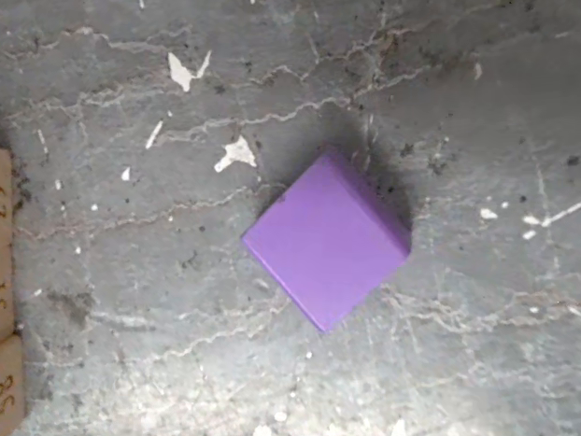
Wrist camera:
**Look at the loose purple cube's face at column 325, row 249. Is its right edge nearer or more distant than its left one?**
nearer

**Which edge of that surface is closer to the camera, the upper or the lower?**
the upper edge

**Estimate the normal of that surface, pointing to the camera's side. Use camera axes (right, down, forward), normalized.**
x=-0.23, y=0.25, z=-0.94

